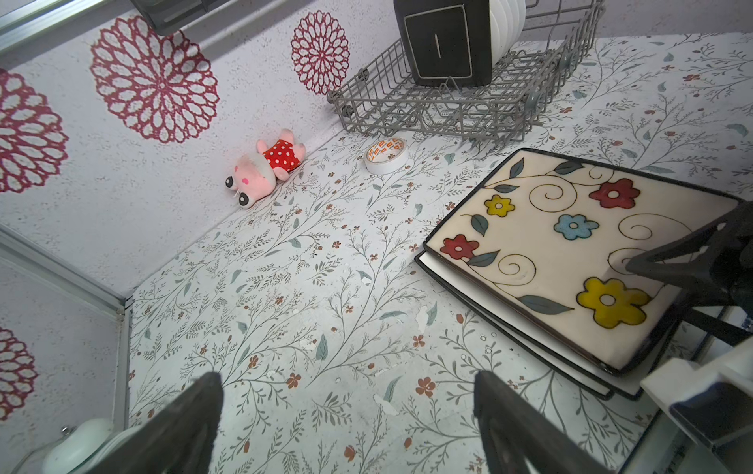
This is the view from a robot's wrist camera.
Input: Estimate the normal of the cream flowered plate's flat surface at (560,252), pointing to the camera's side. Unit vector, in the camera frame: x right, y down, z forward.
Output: [-0.32, -0.64, -0.70]
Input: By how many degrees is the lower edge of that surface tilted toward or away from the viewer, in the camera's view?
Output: 38 degrees toward
